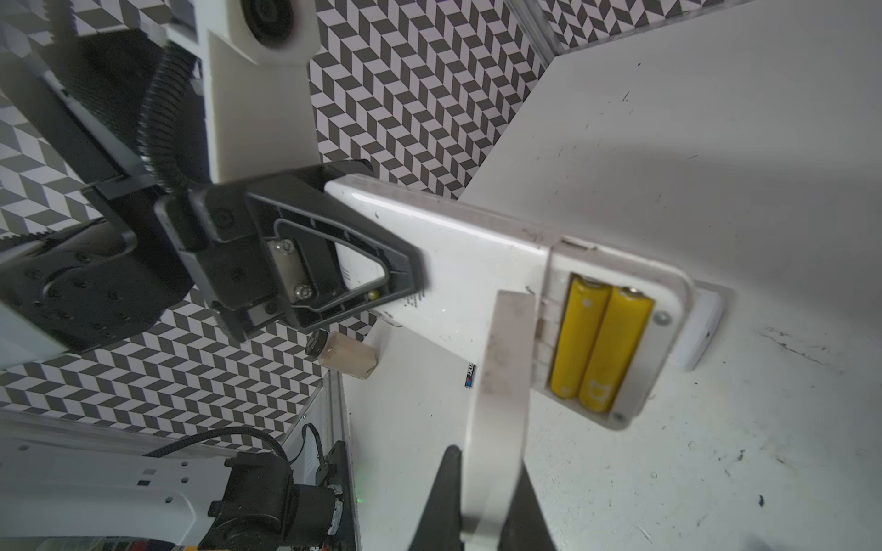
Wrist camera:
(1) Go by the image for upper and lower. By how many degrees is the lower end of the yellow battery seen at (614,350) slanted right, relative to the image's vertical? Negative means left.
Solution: -21
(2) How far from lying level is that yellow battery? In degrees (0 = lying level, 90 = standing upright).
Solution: 41 degrees
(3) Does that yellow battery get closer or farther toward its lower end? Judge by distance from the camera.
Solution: farther
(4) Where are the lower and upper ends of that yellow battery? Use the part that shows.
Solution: (590,410) and (637,290)
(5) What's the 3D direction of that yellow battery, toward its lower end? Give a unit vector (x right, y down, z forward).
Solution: (0.00, 0.85, 0.52)
